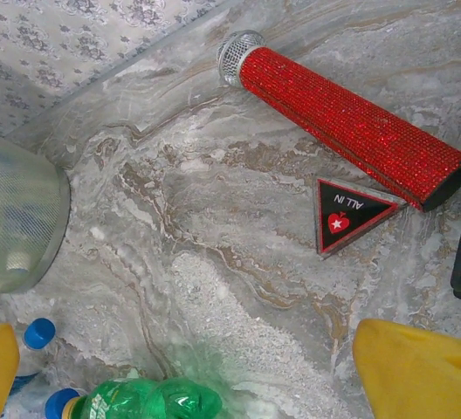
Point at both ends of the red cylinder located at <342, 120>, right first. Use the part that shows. <454, 192> and <245, 57>
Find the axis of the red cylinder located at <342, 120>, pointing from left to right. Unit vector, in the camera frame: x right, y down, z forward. [0.55, 0.64, -0.54]
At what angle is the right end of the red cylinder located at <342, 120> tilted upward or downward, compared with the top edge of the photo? down by 33°
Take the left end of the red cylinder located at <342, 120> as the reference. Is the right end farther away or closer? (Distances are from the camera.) closer
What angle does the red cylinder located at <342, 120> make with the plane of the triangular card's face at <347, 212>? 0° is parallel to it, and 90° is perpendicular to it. 2°
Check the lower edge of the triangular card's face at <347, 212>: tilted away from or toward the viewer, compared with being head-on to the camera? toward
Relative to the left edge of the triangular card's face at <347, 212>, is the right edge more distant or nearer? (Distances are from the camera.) nearer
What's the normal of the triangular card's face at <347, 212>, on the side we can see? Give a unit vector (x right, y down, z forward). [-0.53, -0.27, -0.80]
